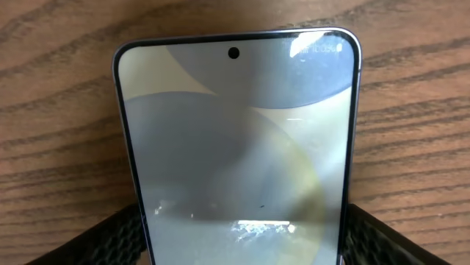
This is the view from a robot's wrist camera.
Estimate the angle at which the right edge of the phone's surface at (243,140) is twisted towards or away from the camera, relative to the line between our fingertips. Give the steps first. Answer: Normal (right, down, forward): [-0.05, 0.28, -0.96]
Line between the fingertips: [1.00, 0.01, 0.00]
Result: Towards the camera by 2 degrees
